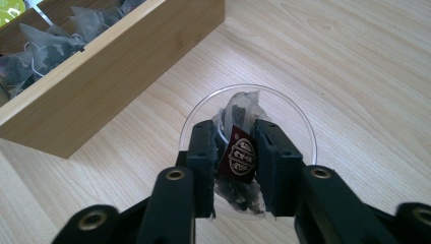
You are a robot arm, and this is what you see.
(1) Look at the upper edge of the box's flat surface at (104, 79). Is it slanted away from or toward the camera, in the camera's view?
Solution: toward
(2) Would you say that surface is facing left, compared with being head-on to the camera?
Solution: no
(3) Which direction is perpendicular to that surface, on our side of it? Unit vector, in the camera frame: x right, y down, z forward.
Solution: (0.74, 0.61, -0.29)
